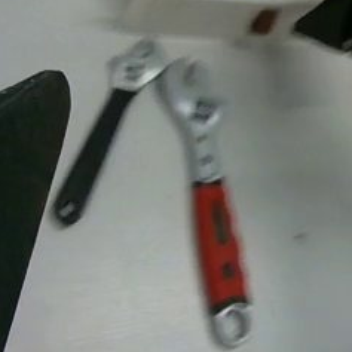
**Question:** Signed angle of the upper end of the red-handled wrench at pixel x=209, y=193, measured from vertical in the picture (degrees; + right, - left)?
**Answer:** -10

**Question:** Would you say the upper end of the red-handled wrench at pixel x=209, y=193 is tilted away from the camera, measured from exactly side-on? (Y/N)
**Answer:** Y

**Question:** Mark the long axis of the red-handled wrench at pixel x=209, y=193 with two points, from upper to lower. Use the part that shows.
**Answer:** x=186, y=57 and x=236, y=346

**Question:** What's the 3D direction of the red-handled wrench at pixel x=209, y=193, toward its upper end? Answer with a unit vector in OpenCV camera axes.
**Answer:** (-0.16, -0.94, 0.30)

